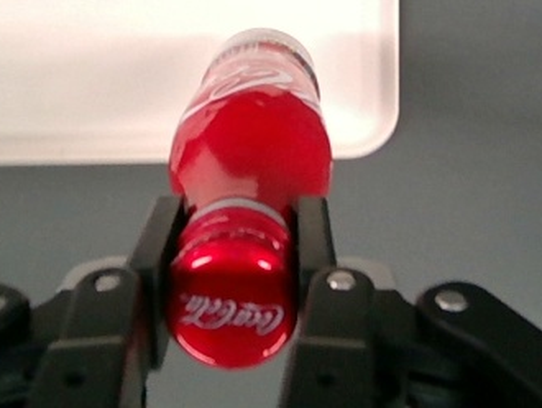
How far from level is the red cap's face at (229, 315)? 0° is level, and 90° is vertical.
7 deg
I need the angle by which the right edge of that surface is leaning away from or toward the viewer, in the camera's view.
0 deg
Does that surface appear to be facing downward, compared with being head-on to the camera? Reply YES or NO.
YES
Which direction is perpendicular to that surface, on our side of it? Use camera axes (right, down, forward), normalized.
x=0.05, y=0.42, z=-0.91
